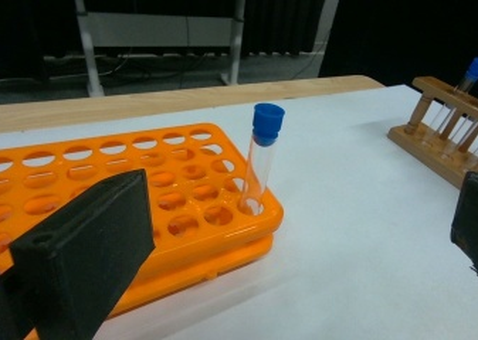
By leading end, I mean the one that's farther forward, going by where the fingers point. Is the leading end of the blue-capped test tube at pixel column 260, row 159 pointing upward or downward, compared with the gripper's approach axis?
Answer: Down
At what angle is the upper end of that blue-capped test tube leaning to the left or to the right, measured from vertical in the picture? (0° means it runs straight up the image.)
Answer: 12 degrees right
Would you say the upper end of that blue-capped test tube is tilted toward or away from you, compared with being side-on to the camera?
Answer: Toward
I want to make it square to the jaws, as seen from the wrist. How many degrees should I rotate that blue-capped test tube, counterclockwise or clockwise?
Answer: Turn it 12 degrees CCW
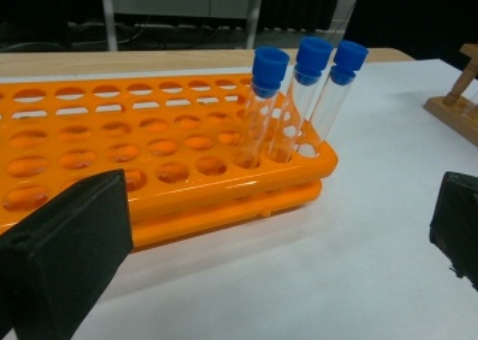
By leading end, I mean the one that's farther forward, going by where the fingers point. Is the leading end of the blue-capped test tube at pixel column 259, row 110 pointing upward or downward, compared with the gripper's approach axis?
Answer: Down
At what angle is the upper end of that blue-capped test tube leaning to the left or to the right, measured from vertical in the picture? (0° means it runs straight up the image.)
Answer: 14 degrees right
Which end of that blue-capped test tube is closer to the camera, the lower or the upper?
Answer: Upper
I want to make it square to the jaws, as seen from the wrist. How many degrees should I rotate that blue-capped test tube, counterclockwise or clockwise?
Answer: Turn it 11 degrees CCW
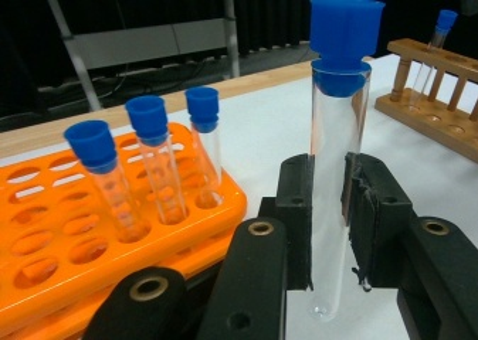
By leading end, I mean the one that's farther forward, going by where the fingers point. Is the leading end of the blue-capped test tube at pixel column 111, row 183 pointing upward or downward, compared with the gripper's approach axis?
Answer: Down
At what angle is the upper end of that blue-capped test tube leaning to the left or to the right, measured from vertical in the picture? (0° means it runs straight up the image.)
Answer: 25 degrees left
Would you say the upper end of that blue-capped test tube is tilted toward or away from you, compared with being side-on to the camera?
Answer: Toward
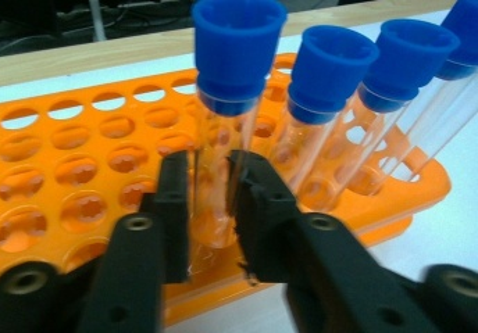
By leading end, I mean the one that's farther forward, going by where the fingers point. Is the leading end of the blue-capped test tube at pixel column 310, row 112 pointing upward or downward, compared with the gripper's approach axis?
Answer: Down
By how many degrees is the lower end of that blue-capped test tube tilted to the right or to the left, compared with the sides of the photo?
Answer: 24 degrees left
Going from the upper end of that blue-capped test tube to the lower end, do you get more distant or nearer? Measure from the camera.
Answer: More distant
